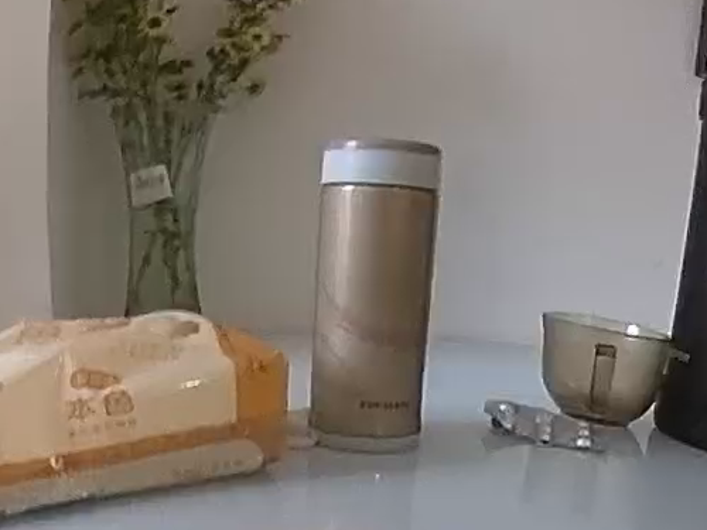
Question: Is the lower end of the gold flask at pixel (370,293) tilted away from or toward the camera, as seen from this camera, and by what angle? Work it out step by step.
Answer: Ends: lower (366,451); upper (375,138)
Axis, upper to lower (right, down, forward): x=-0.02, y=1.00, z=0.04
Result: Away by 4 degrees

